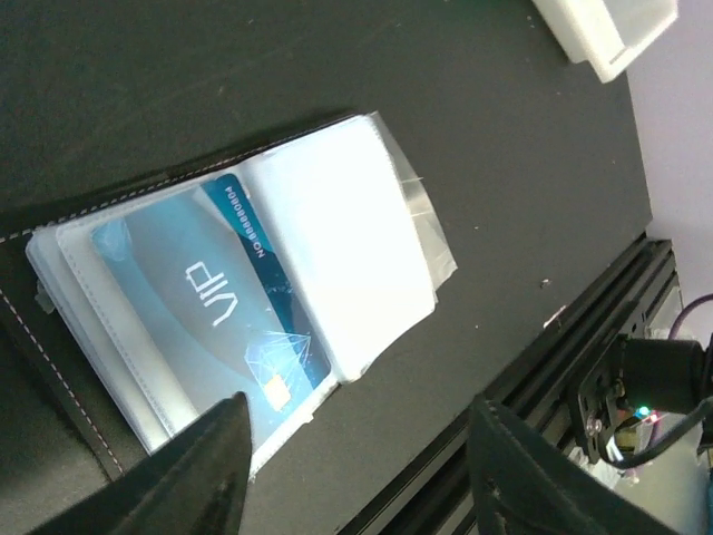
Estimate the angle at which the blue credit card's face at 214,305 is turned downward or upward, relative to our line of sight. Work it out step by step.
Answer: Normal (right, down, forward): x=0.73, y=-0.11, z=-0.68
Result: 3° upward
